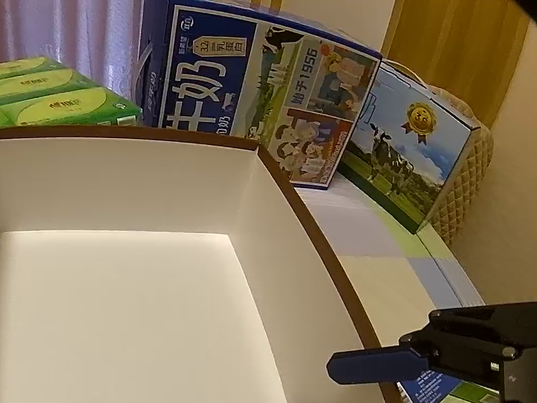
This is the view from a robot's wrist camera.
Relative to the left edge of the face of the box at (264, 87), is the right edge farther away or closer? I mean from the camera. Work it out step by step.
Normal (right, down, forward): [0.42, 0.62, -0.66]
Result: Farther away
